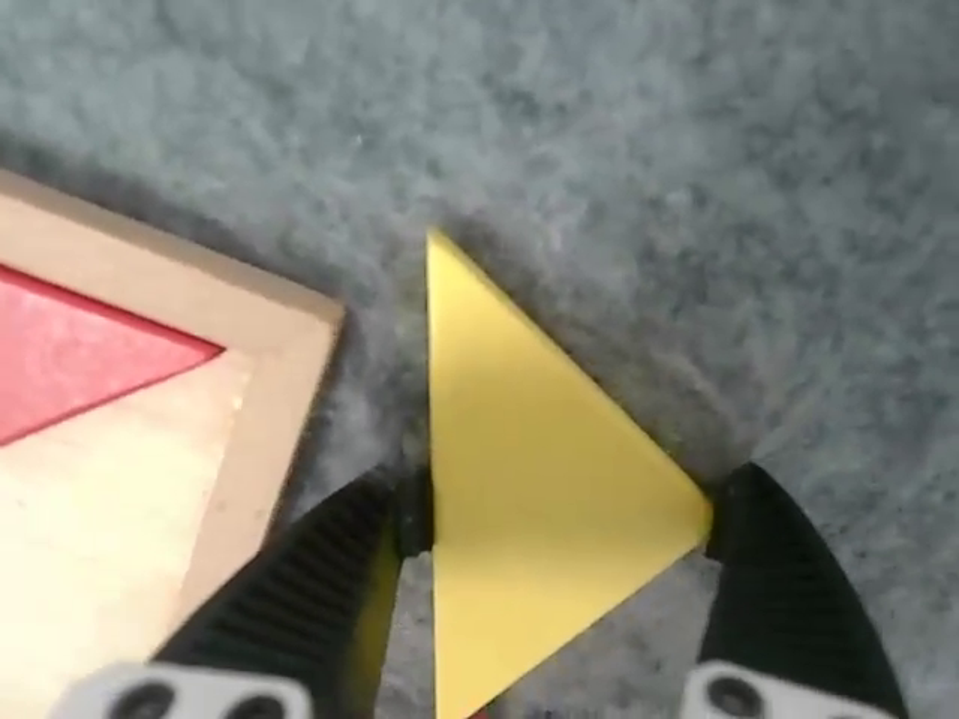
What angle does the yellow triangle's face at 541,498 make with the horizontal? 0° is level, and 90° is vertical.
3 deg
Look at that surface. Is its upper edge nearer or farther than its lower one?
nearer
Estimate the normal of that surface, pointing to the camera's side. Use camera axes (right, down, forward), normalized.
x=-0.04, y=0.37, z=-0.93
